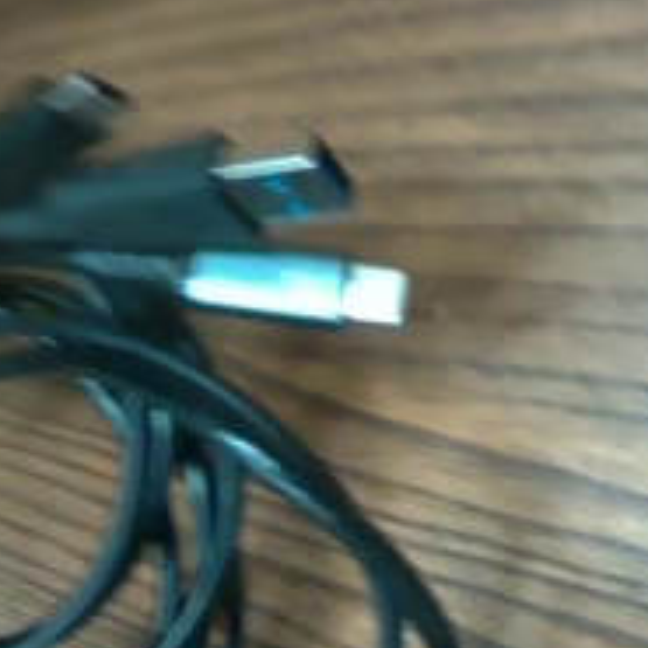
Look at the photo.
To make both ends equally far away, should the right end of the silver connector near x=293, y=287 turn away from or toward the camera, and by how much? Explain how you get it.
Ends: right x=407, y=296; left x=180, y=278
Axis, left to right (right, down, forward): (1.00, 0.08, 0.02)
Result: 0°

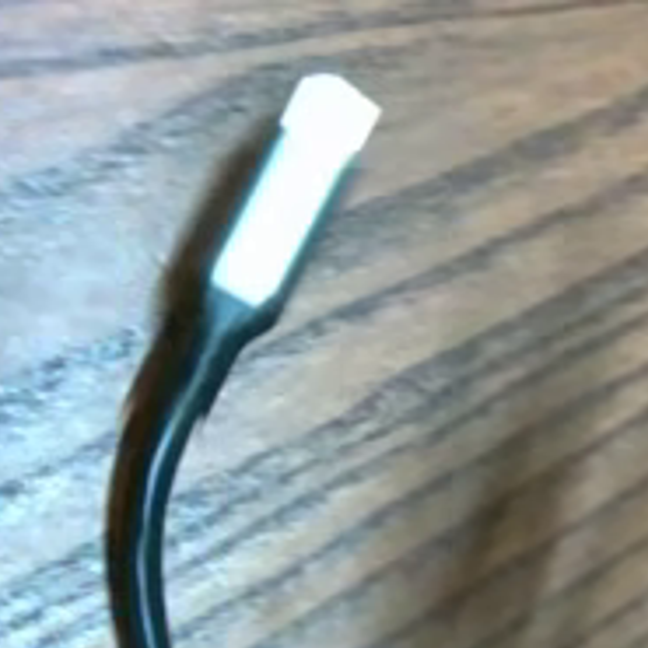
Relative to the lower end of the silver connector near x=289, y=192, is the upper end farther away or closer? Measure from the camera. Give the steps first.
Ends: upper x=343, y=81; lower x=237, y=300
Axis, lower to upper (right, down, forward): (0.41, -0.85, 0.34)
Result: farther away

